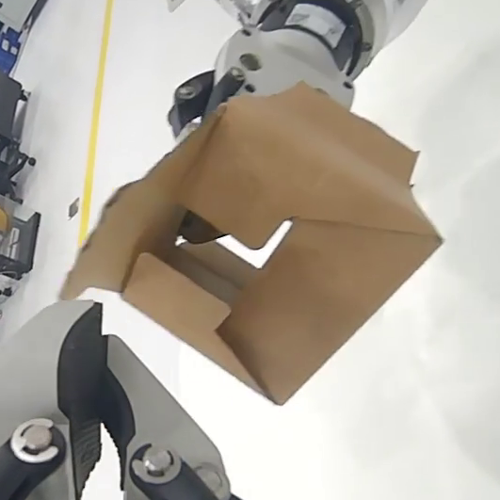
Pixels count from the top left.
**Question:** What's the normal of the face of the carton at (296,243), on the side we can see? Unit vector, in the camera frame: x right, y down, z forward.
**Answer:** (0.00, 0.16, -0.99)

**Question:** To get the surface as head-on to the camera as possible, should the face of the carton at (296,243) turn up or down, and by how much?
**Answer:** Turn it 9 degrees up

